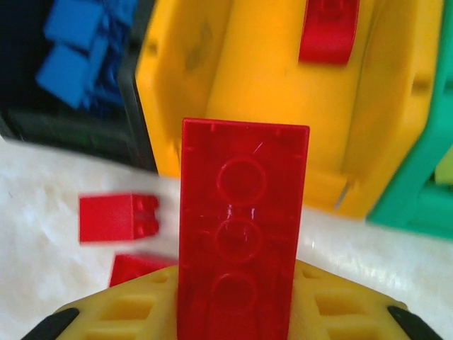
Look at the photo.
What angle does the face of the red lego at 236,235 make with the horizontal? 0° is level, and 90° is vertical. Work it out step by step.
Normal (right, down, forward): [-0.05, 0.13, -0.99]
Up: [-0.17, -0.10, -0.98]
Result: 15°
